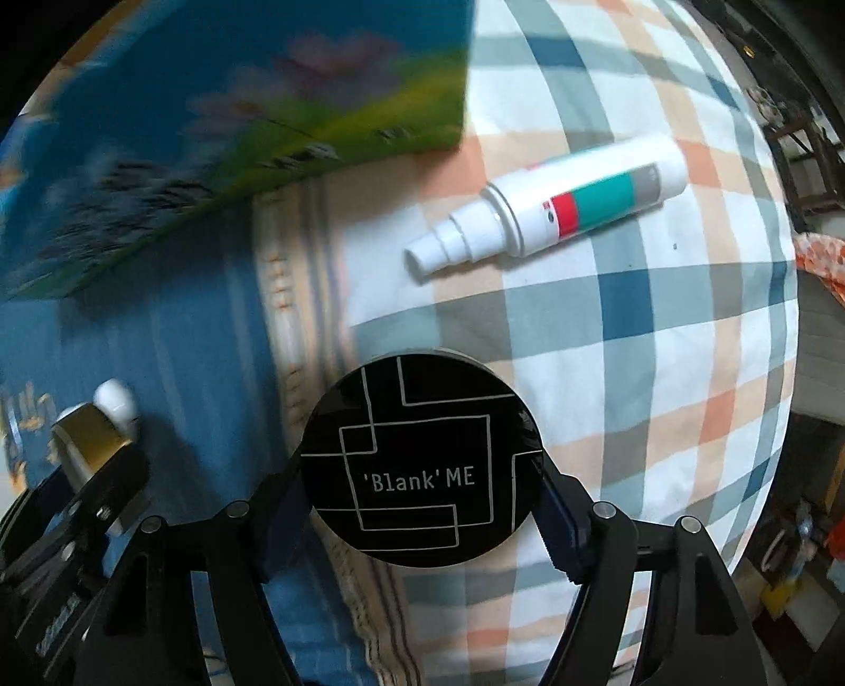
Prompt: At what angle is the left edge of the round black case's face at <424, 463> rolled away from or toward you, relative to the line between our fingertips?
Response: Away by 2 degrees

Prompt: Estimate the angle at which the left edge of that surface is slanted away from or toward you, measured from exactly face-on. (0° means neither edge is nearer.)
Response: Away by 1 degree

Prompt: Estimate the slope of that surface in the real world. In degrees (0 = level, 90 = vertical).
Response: 3 degrees

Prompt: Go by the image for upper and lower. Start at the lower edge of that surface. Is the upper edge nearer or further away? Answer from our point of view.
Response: Nearer

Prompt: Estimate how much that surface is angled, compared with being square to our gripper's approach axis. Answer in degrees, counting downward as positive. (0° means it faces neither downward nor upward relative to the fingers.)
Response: -6

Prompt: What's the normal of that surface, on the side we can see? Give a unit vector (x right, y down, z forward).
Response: (-0.02, 0.10, -0.99)

